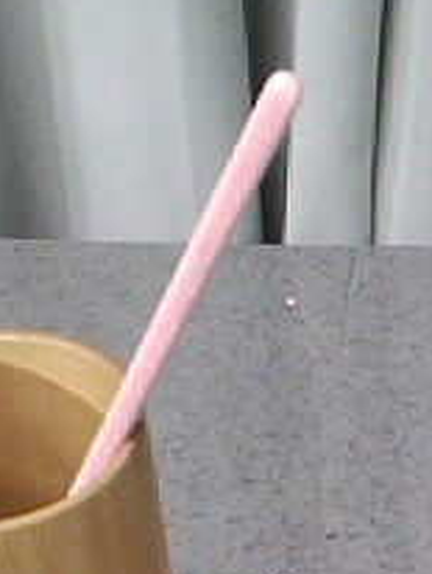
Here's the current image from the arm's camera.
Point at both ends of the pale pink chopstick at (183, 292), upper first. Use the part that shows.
(291, 74) and (80, 499)
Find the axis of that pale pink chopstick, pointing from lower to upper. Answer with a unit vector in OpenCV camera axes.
x=0.40, y=-0.75, z=-0.53
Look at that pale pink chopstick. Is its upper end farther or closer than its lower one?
Closer.
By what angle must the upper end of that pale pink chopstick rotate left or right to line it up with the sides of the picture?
Turn it left by 26 degrees.
